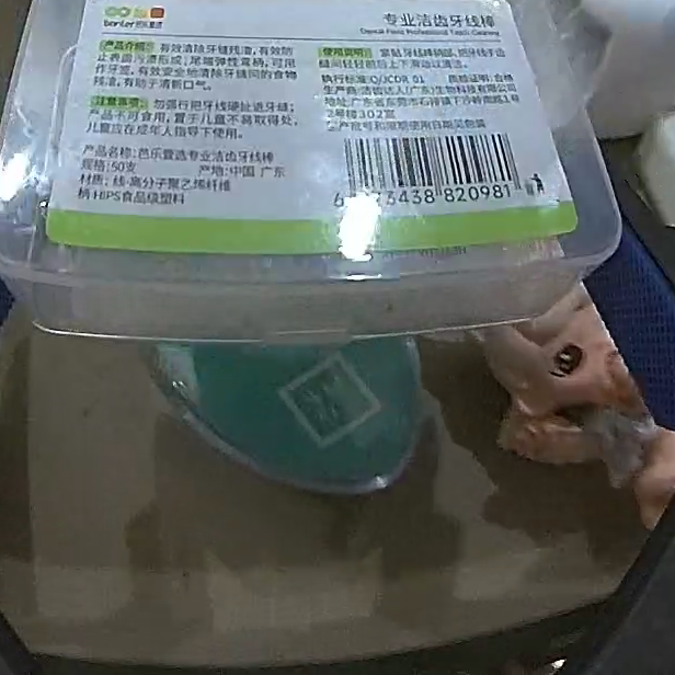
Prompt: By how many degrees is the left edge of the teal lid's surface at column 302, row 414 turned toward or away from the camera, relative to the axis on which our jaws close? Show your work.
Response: Normal (right, down, forward): [0.13, -0.10, -0.99]
Line between the fingertips: [1.00, -0.02, 0.07]
Result: 3° toward

